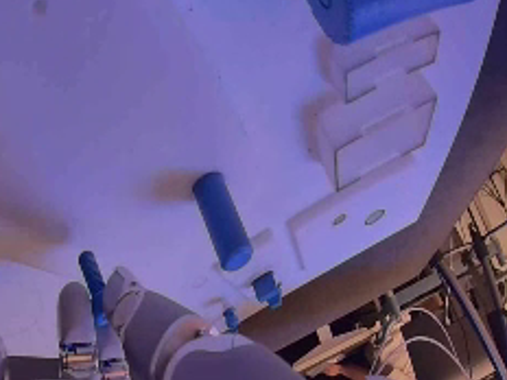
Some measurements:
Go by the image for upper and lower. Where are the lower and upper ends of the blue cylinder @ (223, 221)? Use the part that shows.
(240, 267) and (205, 175)
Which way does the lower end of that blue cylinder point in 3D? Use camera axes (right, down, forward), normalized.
x=0.39, y=0.69, z=-0.61
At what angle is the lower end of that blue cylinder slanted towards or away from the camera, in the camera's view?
37 degrees towards
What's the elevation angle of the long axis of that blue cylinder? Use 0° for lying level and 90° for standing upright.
83 degrees
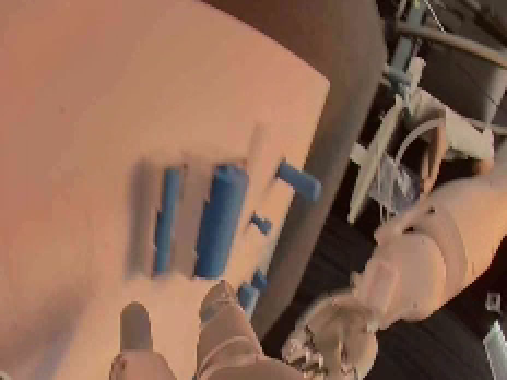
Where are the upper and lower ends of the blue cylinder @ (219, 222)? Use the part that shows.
(233, 164) and (206, 279)
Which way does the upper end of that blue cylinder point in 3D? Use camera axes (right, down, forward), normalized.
x=0.31, y=-0.88, z=-0.35
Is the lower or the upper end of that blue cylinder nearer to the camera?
upper
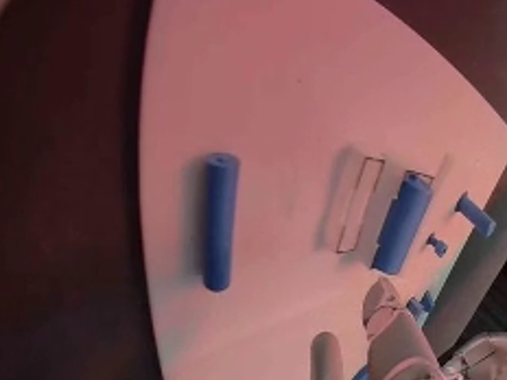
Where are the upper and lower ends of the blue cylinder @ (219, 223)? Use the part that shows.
(225, 154) and (216, 291)
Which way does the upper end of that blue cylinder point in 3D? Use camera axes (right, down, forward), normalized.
x=0.14, y=-0.92, z=-0.35
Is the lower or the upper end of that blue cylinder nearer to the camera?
upper
